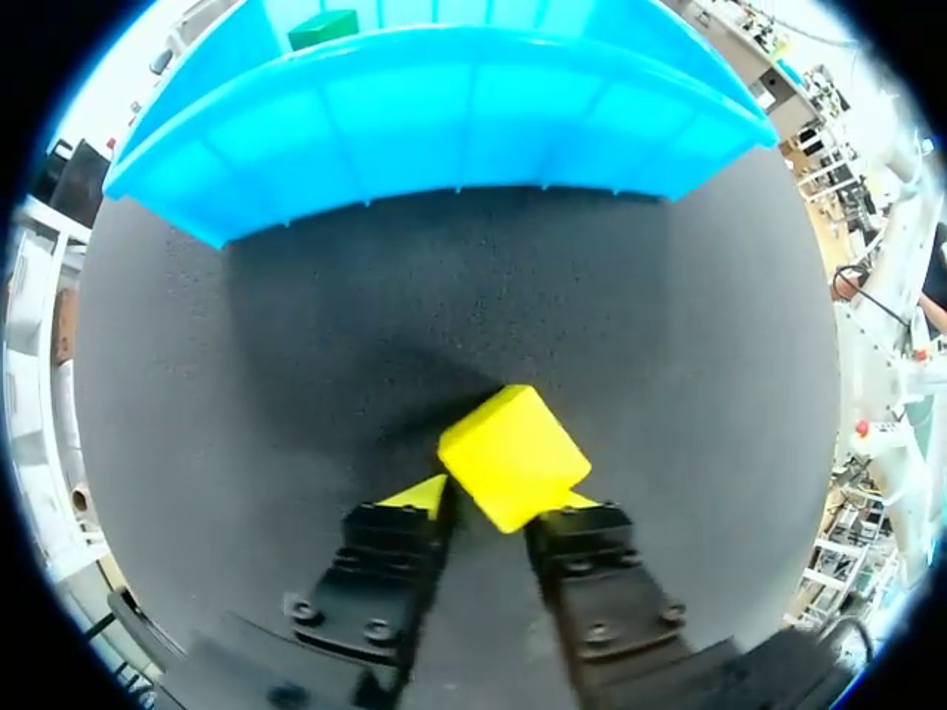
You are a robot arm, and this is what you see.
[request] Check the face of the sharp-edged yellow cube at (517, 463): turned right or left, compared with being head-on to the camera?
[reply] right
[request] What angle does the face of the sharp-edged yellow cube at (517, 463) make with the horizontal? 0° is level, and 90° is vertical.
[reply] 4 degrees
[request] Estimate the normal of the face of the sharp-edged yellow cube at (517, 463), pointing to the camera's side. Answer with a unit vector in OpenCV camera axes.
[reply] [0.15, -0.12, -0.98]
